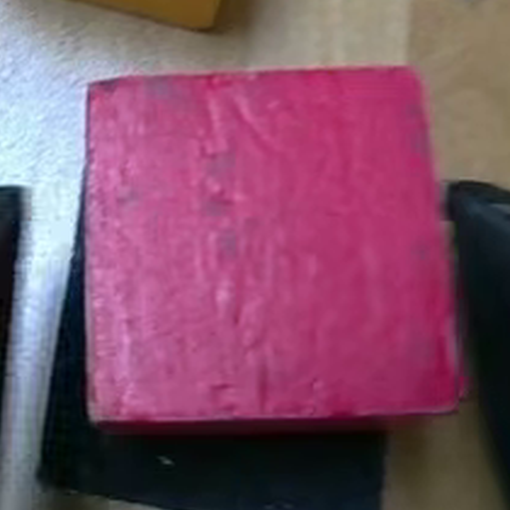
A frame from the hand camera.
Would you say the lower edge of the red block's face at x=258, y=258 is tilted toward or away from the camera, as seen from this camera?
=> Toward.
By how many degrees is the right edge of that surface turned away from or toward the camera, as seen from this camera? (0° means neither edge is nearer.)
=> 3 deg away.
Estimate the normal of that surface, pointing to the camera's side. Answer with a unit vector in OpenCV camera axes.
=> [0.05, -0.22, -0.97]
